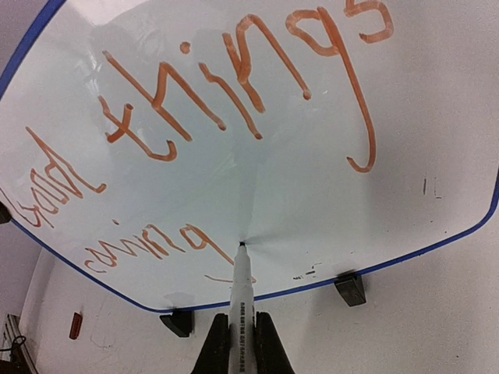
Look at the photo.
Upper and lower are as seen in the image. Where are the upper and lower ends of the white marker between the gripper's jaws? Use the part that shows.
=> <243, 243> and <241, 373>
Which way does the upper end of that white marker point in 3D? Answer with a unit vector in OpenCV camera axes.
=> (-0.01, -0.25, 0.97)
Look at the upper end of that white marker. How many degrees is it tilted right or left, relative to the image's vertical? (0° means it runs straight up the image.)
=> 1 degree right.
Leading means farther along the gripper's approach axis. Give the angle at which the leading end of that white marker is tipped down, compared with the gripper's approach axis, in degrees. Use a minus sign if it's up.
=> 12
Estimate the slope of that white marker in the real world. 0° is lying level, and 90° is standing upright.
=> 38 degrees.
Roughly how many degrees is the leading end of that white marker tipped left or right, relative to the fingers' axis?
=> 1 degree right.
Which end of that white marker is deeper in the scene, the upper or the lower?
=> Upper.
